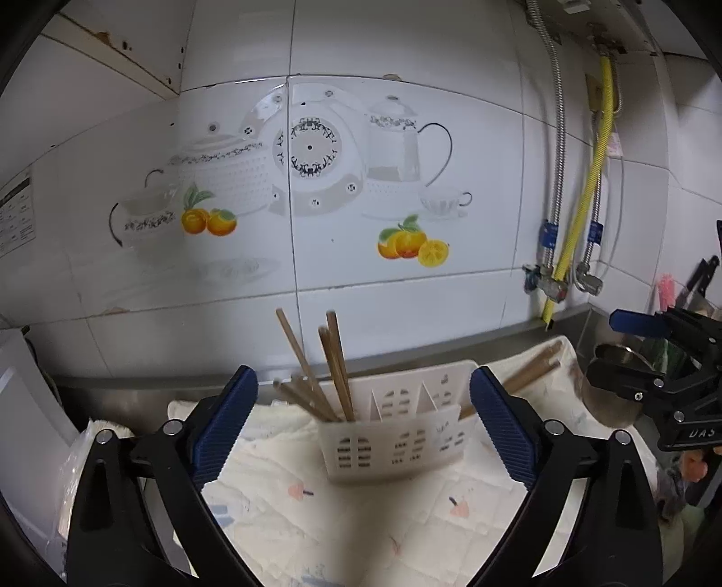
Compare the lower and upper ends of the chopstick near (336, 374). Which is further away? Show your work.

Ends: upper (322, 326); lower (351, 421)
Axis, lower to upper (right, down, forward): (-0.15, -0.86, -0.48)
Result: the lower end

